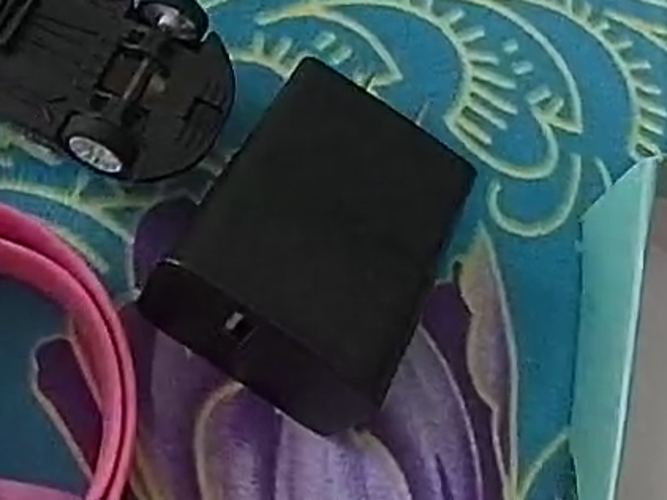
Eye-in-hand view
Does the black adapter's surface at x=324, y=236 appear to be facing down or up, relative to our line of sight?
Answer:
up
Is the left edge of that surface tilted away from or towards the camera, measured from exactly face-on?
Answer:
towards the camera
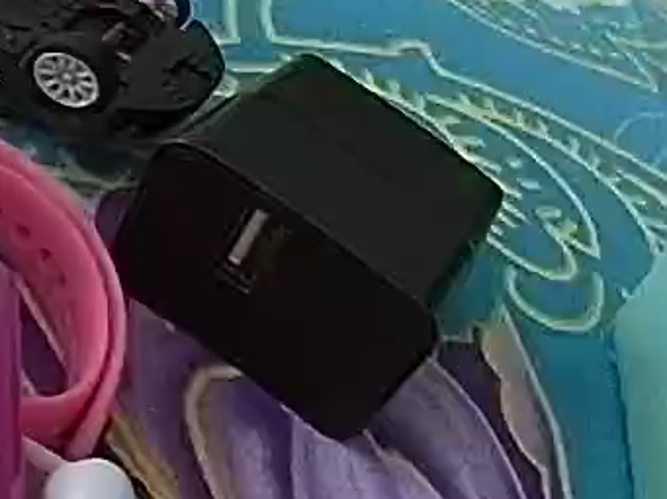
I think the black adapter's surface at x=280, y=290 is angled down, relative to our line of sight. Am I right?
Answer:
yes
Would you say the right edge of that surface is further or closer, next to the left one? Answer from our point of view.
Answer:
closer
